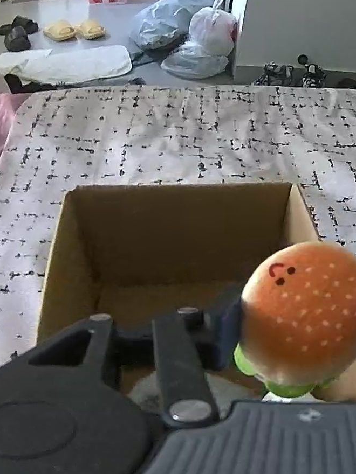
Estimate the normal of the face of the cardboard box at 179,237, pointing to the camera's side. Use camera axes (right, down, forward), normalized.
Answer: x=0.01, y=0.66, z=-0.75
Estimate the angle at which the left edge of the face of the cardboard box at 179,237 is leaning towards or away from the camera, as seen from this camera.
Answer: 1° towards the camera
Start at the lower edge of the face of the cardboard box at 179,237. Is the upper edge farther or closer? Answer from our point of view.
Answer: Closer
